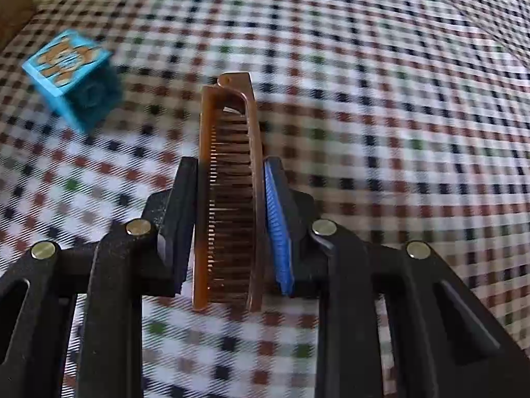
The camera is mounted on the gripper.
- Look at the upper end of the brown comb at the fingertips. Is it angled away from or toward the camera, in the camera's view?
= away
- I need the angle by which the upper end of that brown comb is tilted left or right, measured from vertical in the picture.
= 0°
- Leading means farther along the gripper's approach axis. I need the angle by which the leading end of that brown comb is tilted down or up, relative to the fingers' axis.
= up by 38°
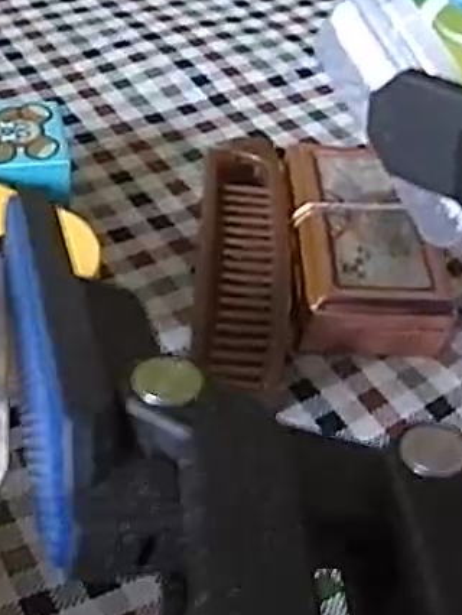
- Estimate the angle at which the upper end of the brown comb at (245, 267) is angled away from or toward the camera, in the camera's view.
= away by 49°
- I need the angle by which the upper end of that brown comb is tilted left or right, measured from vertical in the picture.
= right by 1°
